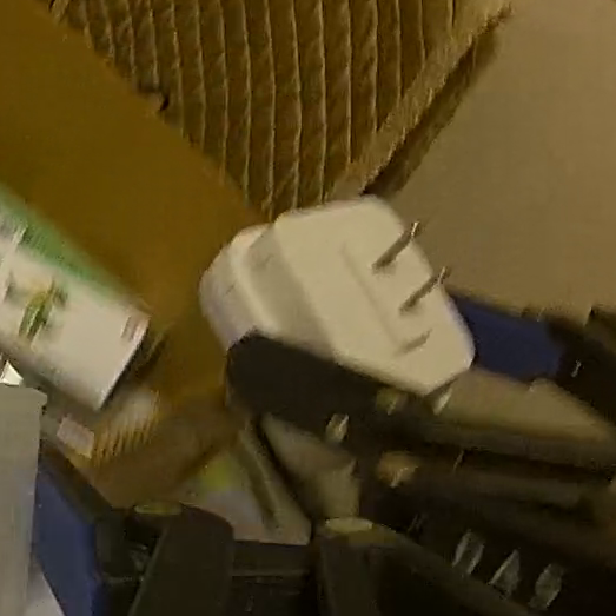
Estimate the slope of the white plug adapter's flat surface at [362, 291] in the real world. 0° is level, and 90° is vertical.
9 degrees
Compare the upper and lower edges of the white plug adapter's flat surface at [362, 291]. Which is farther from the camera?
upper
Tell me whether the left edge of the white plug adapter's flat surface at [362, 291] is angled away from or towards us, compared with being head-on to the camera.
towards
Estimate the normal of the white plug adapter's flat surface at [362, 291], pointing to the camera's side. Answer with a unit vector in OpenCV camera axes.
x=0.58, y=-0.49, z=-0.65
